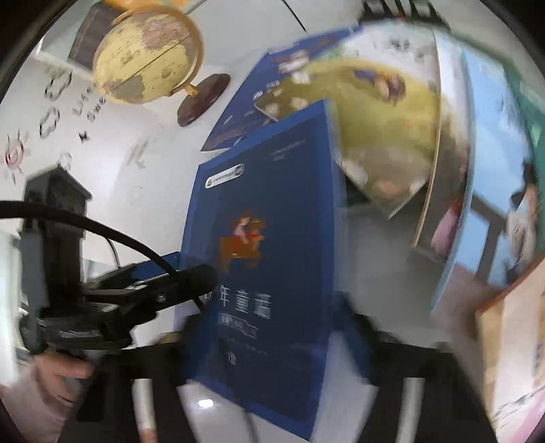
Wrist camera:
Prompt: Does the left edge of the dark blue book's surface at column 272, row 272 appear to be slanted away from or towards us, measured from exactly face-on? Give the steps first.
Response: Normal (right, down, forward): [-0.64, -0.21, -0.74]
Result: away

